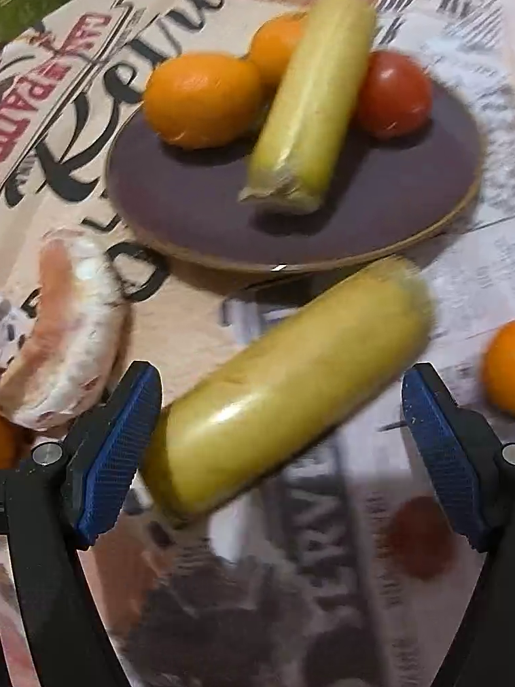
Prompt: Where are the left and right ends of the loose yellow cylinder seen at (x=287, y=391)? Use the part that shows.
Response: (x=146, y=497) and (x=422, y=274)

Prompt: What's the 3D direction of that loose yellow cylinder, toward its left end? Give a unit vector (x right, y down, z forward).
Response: x=-0.78, y=0.61, z=-0.13

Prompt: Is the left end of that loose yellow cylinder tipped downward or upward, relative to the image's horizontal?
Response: Down

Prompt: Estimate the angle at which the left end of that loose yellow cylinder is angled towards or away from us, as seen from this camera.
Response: Towards by 8°

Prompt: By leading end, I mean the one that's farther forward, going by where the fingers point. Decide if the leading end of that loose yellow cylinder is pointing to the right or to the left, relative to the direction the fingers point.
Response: Right

